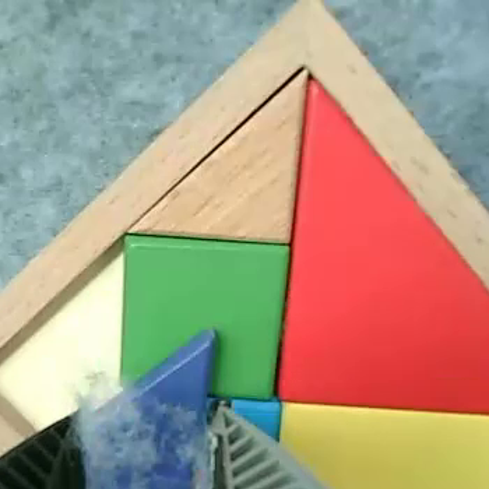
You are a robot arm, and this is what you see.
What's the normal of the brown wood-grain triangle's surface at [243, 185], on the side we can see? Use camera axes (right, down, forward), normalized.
x=0.08, y=0.13, z=-0.99
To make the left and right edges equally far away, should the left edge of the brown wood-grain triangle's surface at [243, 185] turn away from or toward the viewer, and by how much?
Turn it 5 degrees away from the viewer.
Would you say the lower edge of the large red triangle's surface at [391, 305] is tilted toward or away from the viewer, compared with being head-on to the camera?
Away.
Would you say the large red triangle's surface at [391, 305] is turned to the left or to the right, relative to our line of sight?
Right.
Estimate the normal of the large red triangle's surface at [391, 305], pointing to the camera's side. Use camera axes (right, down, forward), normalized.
x=0.10, y=0.14, z=-0.98
